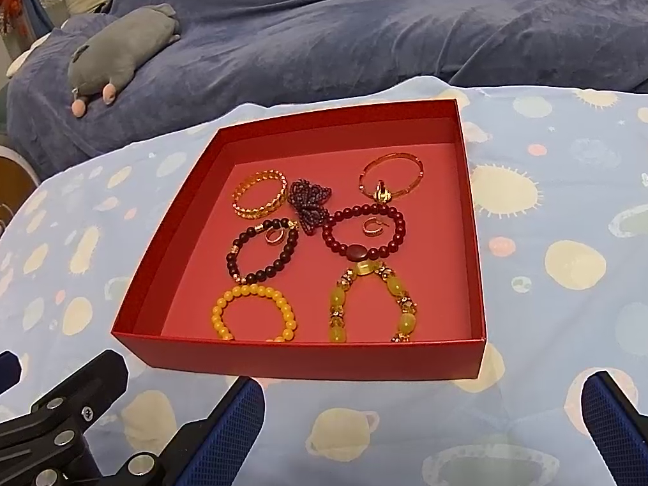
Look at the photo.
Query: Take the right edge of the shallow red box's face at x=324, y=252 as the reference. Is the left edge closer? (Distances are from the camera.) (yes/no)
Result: no
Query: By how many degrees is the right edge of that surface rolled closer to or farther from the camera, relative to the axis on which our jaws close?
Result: 4° closer
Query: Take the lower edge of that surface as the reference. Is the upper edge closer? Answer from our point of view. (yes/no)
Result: no
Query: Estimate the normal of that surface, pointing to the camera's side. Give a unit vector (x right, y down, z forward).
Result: [-0.25, -0.66, -0.71]
